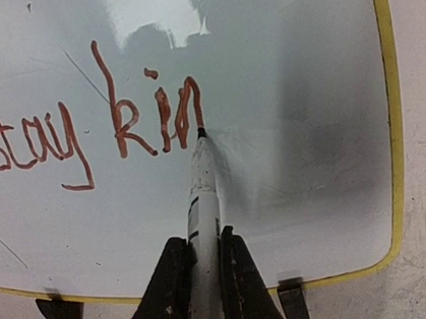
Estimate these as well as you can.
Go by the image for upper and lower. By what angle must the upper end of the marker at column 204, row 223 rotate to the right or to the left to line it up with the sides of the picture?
Turn it 1° to the right
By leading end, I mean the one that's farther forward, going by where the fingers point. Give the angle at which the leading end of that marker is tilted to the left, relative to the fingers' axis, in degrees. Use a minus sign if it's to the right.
0
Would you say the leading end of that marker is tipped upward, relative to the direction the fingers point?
No
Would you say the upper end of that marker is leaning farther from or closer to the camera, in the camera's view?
Farther from the camera
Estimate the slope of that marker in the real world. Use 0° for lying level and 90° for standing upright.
35°
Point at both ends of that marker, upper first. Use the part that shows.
column 202, row 128 and column 205, row 318
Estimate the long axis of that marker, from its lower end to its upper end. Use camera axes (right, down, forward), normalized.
(-0.03, -0.48, 0.88)
